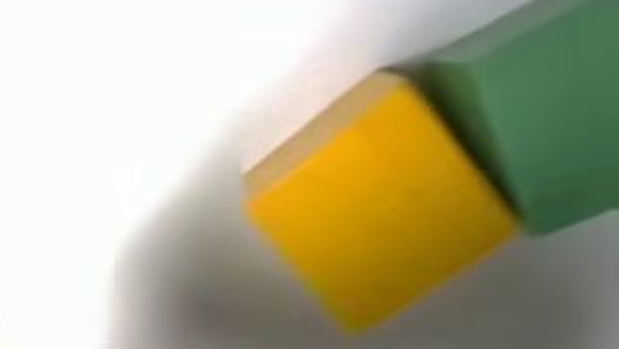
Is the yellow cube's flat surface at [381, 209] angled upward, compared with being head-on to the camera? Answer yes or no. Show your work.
Normal (right, down, forward): [0.09, 0.14, -0.99]
Result: No.
